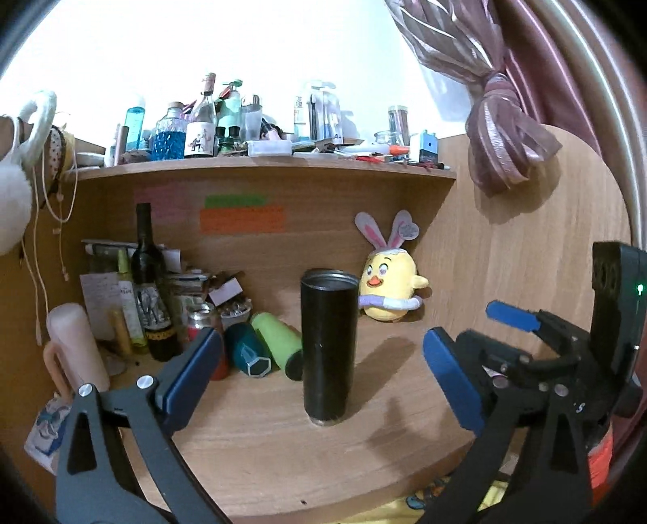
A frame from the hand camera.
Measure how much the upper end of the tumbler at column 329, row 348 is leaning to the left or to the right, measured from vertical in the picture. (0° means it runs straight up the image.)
1° to the right.
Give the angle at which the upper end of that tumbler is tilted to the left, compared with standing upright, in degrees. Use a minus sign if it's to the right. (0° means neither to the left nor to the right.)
1
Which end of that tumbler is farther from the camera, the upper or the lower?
The lower end.
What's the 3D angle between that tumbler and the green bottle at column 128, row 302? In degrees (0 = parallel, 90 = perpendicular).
3°.
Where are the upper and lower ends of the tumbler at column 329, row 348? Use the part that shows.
column 330, row 269 and column 327, row 425
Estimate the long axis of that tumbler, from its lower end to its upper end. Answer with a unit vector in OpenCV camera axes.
[0.00, -0.97, -0.24]
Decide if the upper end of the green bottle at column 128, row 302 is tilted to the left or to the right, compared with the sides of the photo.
To the left.
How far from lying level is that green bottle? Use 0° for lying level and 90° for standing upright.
87°.
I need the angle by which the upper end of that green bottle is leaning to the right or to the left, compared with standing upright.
3° to the right.
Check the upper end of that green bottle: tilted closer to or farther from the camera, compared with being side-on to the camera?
Closer to the camera.
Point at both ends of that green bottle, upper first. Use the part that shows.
column 121, row 248 and column 141, row 354
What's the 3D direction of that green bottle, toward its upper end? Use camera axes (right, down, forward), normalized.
[0.04, -0.98, -0.19]
